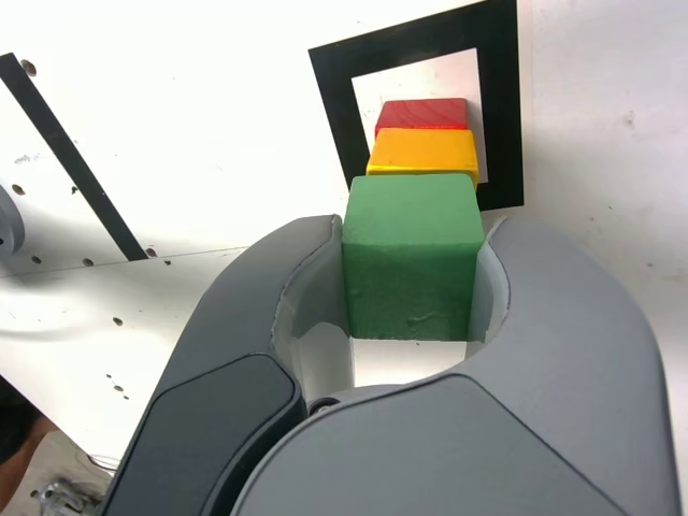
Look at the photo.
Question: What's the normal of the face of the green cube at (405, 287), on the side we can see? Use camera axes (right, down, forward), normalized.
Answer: x=-0.15, y=0.47, z=-0.87

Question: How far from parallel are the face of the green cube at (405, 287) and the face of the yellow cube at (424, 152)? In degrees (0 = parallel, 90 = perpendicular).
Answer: 79 degrees

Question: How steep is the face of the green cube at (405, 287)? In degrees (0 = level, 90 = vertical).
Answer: 9 degrees

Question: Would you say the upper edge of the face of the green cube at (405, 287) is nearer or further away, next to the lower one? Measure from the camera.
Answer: nearer

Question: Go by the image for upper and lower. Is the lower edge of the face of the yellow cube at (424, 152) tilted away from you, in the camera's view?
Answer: no

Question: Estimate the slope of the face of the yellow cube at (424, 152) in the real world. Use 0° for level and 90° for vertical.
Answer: 88 degrees

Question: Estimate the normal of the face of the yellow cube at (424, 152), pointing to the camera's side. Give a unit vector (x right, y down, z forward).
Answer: x=-0.07, y=-0.78, z=-0.62

